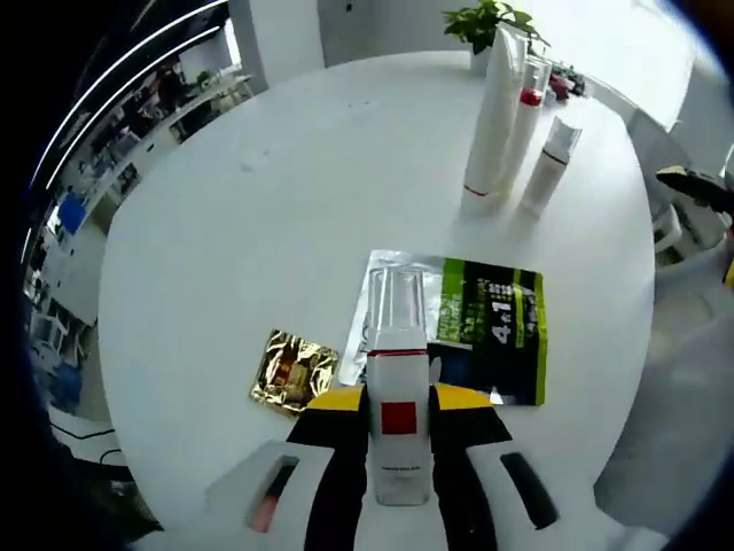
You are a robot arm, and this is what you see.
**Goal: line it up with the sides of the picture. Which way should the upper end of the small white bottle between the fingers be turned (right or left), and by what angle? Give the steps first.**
Ends: upper [397, 266]; lower [400, 505]
Result: turn it 1° right

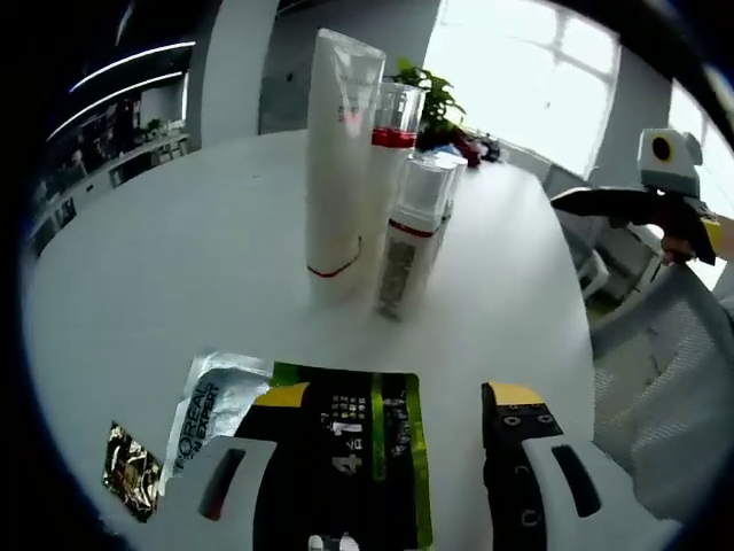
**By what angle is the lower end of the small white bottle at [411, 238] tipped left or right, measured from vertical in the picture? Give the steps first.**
Ends: lower [393, 317]; upper [429, 160]
Result: 13° left

